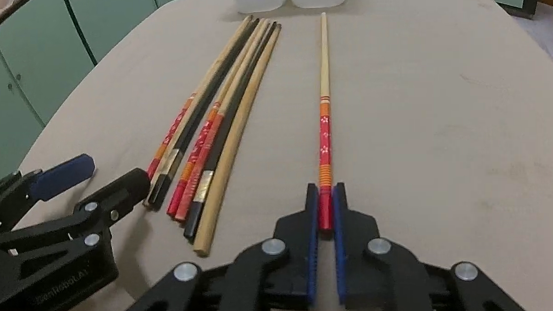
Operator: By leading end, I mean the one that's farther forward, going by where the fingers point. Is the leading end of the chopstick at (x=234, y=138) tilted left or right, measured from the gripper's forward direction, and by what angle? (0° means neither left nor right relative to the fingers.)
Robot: Right by 3°
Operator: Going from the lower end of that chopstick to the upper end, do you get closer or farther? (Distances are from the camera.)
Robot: Farther
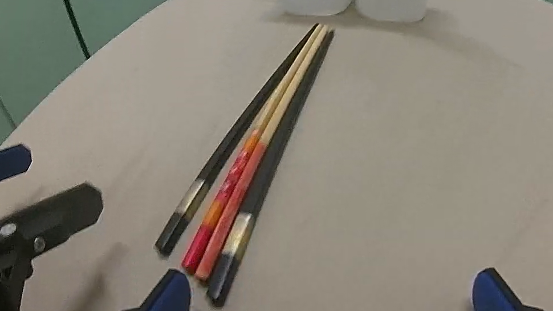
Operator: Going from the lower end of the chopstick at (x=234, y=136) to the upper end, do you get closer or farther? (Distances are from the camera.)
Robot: Farther
